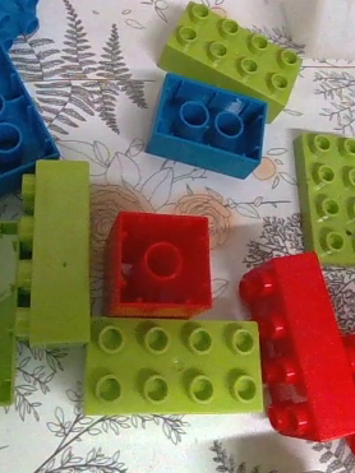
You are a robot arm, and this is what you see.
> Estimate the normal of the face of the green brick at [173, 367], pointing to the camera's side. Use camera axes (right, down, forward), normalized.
[0.24, -0.27, -0.93]
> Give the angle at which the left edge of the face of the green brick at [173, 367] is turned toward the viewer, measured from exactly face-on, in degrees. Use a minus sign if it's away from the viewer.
14
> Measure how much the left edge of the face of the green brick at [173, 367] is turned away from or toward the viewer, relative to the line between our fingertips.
toward by 15 degrees
